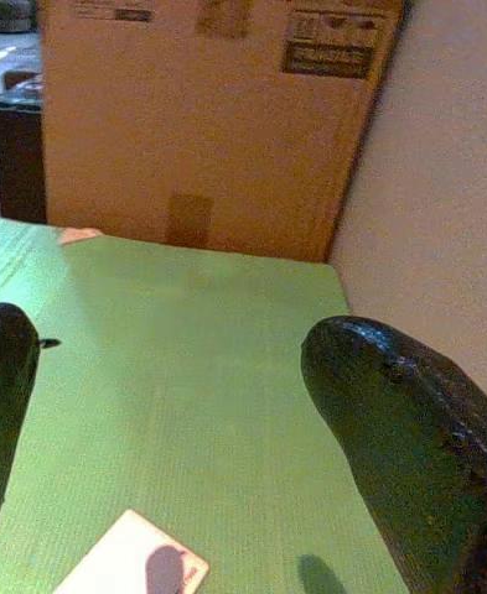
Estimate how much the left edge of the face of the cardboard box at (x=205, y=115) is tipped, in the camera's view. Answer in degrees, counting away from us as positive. 4
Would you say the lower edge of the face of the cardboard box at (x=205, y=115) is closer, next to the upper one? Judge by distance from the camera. No
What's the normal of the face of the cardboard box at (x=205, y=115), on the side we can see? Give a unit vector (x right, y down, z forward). (-0.01, 0.54, -0.84)
